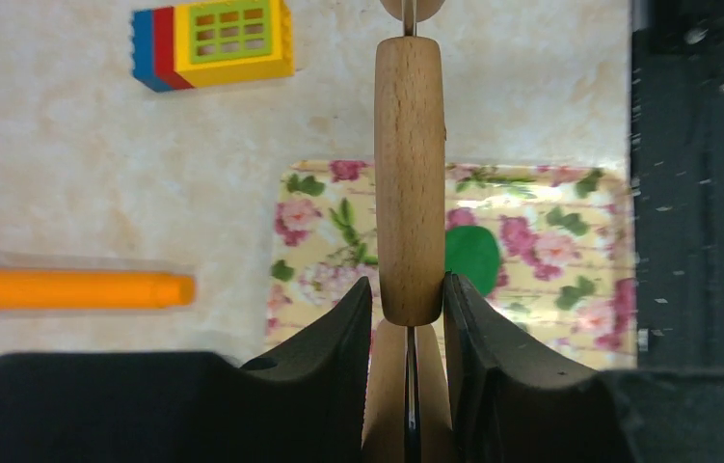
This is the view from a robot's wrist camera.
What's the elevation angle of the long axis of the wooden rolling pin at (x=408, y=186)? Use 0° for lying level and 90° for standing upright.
16 degrees
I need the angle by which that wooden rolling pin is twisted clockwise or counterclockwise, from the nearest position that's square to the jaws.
2 degrees counterclockwise
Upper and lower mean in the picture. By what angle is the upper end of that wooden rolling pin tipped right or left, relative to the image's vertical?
1 degree left
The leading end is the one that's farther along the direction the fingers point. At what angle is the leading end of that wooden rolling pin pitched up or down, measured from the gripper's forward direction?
48 degrees up
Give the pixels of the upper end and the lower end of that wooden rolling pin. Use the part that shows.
(x=405, y=37) and (x=411, y=326)
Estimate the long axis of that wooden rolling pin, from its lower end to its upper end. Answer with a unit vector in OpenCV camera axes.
x=-0.04, y=-0.99, z=-0.14
